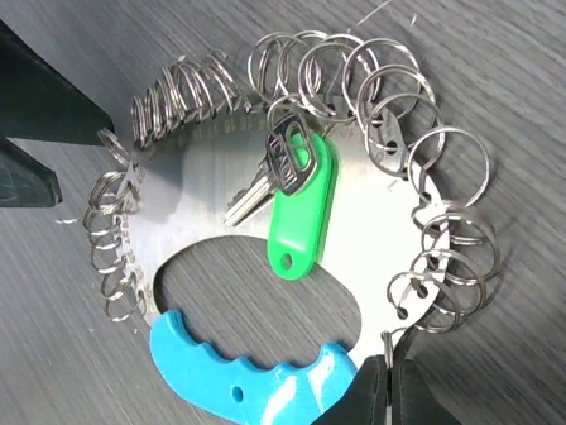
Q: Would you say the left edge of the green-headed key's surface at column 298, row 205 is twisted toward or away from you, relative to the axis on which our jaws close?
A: away from me
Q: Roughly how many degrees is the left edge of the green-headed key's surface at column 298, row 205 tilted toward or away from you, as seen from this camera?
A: 45 degrees away from me
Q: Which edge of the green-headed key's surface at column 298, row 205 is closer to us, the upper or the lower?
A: the lower edge
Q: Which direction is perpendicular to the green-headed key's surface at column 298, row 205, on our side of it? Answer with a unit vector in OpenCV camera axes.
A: x=-0.72, y=-0.10, z=-0.68
